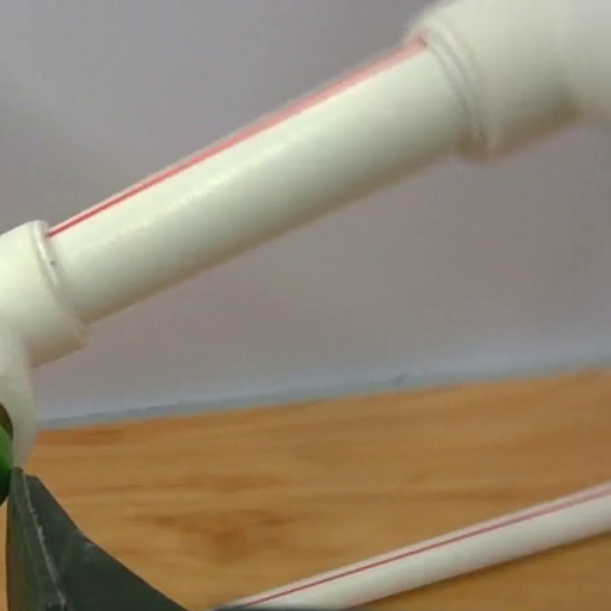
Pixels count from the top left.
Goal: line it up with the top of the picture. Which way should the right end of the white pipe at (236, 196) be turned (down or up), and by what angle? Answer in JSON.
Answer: {"turn": "down", "degrees": 27}
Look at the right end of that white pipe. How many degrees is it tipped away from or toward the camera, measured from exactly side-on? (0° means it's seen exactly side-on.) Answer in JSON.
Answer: {"direction": "away", "degrees": 7}
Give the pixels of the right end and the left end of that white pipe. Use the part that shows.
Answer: (454, 85) and (63, 284)
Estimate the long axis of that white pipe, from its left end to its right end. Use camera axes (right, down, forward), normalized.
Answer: [0.90, -0.42, 0.12]
